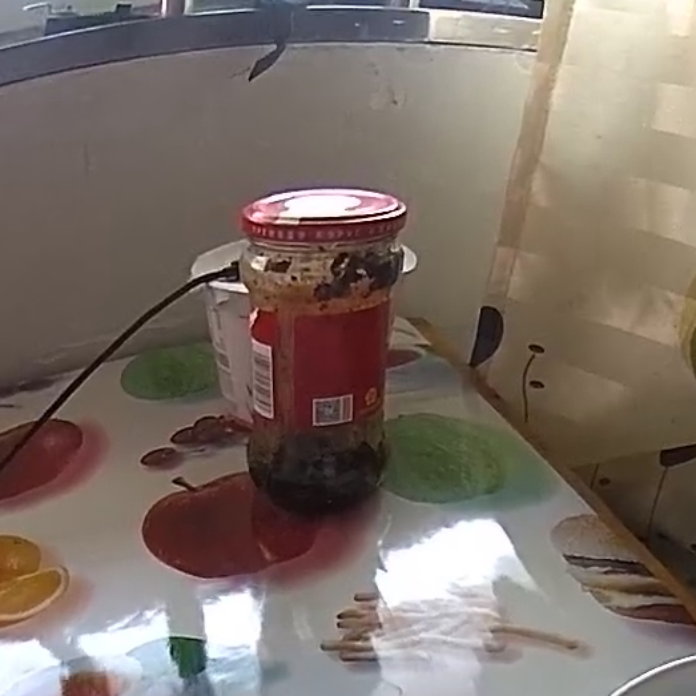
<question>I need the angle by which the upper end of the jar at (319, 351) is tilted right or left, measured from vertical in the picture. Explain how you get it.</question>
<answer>Ends: upper (329, 189); lower (316, 514)
Result: right by 2 deg</answer>
